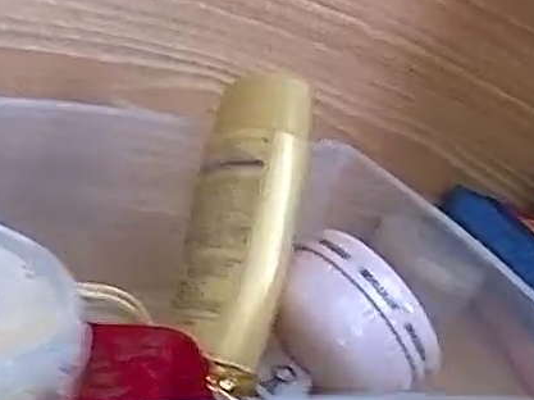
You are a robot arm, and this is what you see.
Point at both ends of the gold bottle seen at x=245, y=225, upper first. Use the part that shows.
x=275, y=72 and x=211, y=379
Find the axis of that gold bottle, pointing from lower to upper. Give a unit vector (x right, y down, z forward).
[0.21, -0.93, 0.31]
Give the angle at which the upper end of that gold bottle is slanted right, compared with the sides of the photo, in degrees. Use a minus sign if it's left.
12
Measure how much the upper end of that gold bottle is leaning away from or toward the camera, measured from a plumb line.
35 degrees away from the camera.
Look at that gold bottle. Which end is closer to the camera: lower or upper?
The lower end.
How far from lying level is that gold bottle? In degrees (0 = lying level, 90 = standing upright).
54 degrees.
